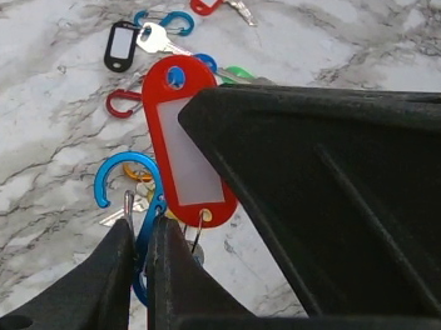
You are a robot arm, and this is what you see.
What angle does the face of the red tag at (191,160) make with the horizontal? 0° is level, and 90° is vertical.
52 degrees
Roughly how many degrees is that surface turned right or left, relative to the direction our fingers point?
Left by 20 degrees
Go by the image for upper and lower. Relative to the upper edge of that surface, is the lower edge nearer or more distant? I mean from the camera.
More distant
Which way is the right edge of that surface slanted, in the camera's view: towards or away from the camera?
Towards the camera
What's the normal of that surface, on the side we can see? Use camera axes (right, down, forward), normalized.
x=-0.18, y=0.24, z=-0.96
